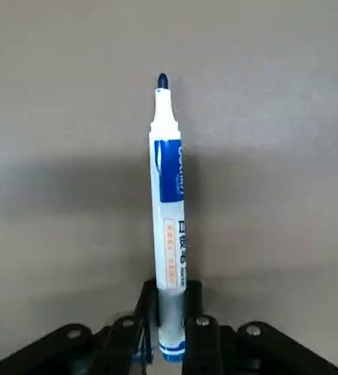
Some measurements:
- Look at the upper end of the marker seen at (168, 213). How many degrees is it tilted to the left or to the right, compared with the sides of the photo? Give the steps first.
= Ends: upper (163, 73); lower (174, 361)
Result: 2 degrees left.
